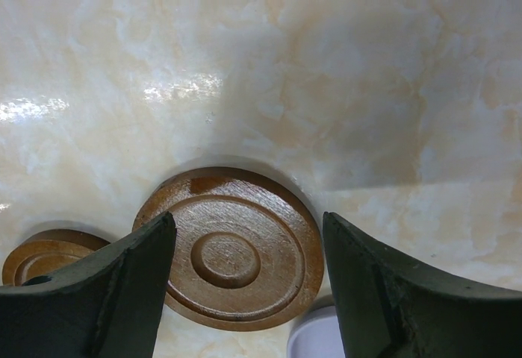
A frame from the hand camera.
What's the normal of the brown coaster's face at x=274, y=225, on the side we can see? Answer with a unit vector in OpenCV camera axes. x=-0.11, y=0.42, z=-0.90
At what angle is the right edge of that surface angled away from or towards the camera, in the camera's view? Towards the camera by 5 deg.
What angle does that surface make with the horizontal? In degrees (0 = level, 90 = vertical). 1 deg.
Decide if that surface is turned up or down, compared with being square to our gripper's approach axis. Up.
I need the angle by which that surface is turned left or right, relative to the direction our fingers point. Left by 9 deg.
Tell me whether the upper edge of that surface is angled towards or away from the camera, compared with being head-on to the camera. Towards the camera.
